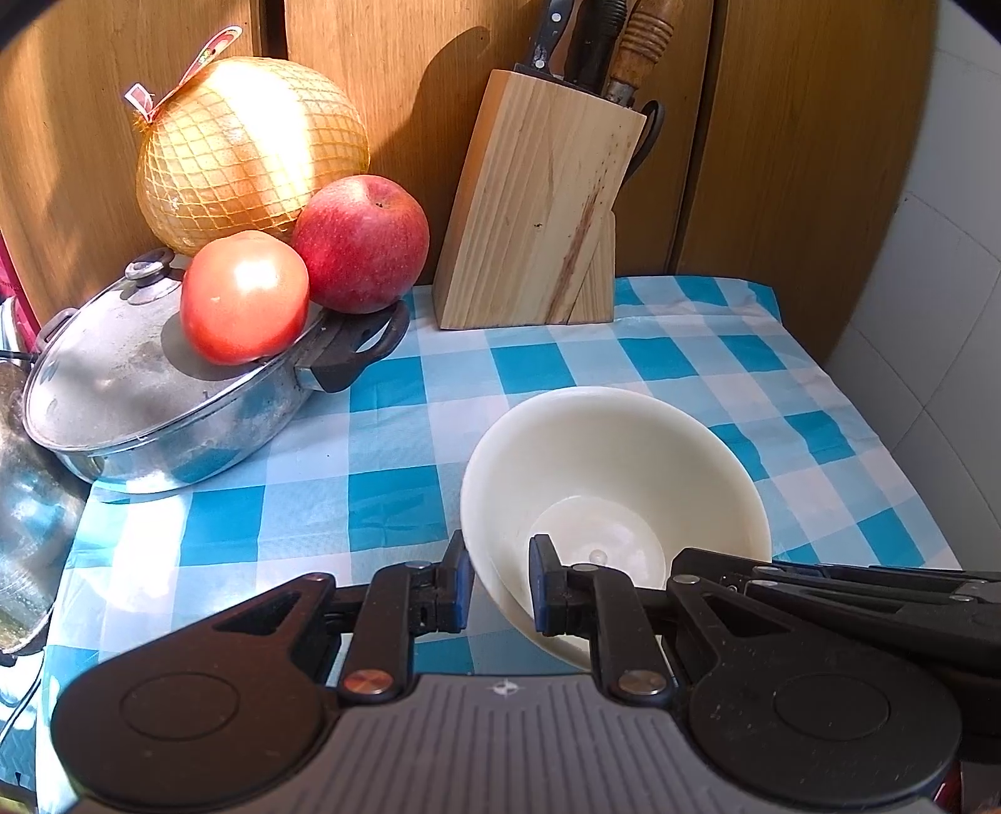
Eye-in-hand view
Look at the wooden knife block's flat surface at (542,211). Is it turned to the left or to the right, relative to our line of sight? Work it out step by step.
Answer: Normal (right, down, forward): [0.19, 0.67, -0.72]
Result: Right.
